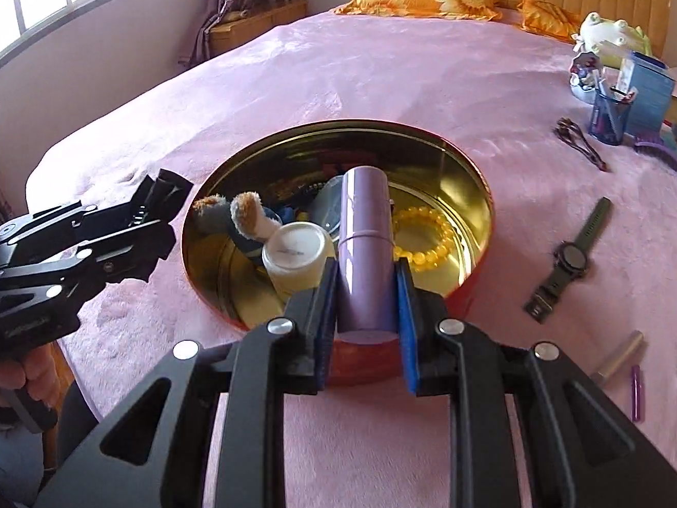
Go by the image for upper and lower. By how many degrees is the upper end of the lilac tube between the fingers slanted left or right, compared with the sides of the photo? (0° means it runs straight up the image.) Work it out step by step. Ends: upper x=364, y=166; lower x=369, y=343
Result: 2 deg left
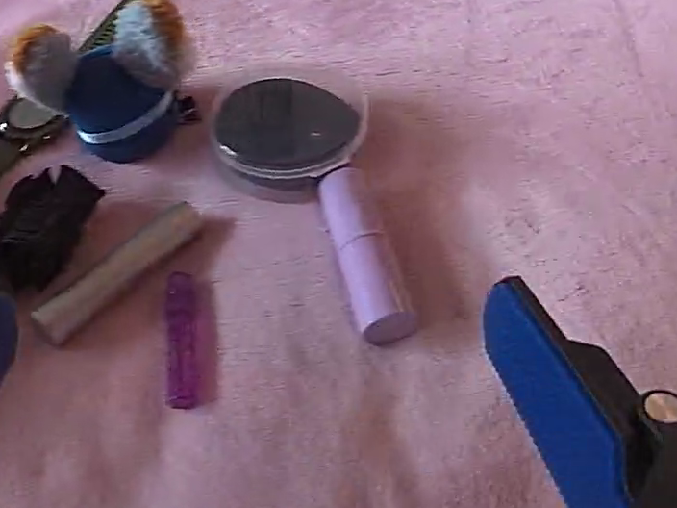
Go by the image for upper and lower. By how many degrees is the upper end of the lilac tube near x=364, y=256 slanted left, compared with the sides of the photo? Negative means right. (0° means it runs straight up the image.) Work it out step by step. Ends: upper x=332, y=172; lower x=394, y=341
Result: 20
